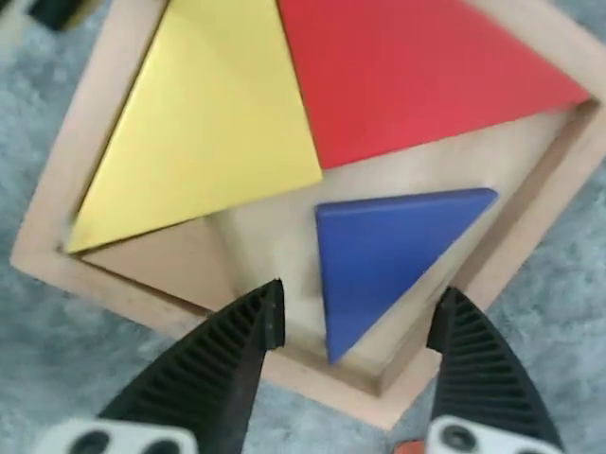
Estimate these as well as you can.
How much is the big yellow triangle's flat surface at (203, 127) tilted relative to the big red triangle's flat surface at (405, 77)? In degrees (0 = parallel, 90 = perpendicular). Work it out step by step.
Normal (right, down, forward): x=-0.02, y=0.30, z=-0.95
Other normal: x=0.05, y=0.32, z=-0.95
Result: 4 degrees.
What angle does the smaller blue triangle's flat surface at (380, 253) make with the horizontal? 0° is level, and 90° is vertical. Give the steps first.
Normal (right, down, forward): x=0.07, y=0.39, z=-0.92
Up: x=0.02, y=0.31, z=-0.95
Result: 6 degrees.
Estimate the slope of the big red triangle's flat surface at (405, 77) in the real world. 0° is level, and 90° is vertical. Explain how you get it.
Normal (right, down, forward): x=0.05, y=0.32, z=-0.95
Up: x=0.02, y=0.31, z=-0.95
Result: 2 degrees.
